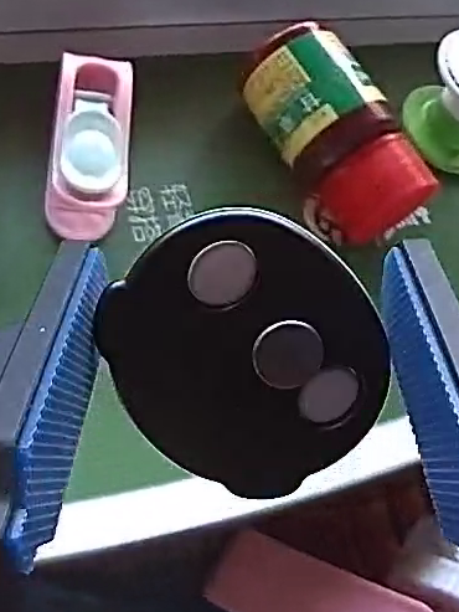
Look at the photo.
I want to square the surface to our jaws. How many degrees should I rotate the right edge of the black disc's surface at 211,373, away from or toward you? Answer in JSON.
{"turn": "none", "degrees": 0}

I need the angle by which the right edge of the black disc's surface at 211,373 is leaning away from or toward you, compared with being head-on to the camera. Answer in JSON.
{"direction": "toward", "degrees": 1}

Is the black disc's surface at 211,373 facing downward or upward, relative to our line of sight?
down

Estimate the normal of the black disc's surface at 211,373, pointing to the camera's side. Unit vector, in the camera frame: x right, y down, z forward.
[0.00, 0.09, -1.00]

